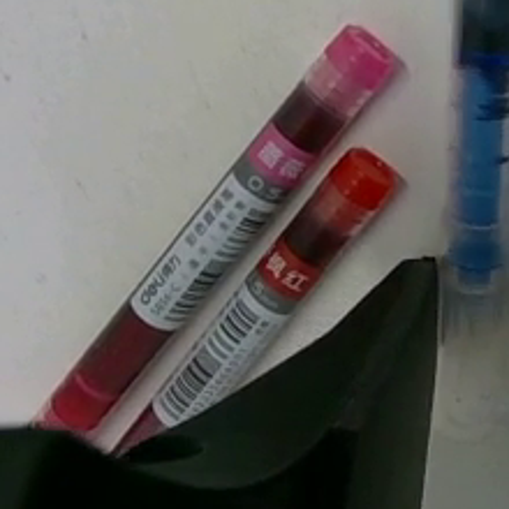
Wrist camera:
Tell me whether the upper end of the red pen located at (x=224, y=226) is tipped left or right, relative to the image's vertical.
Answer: Right.
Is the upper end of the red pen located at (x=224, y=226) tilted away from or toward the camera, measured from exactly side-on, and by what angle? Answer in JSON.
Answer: {"direction": "toward", "degrees": 32}
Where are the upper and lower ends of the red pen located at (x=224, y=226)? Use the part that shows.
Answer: (x=377, y=39) and (x=53, y=436)
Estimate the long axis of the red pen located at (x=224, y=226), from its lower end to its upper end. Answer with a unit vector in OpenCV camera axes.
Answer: (0.55, -0.67, -0.50)
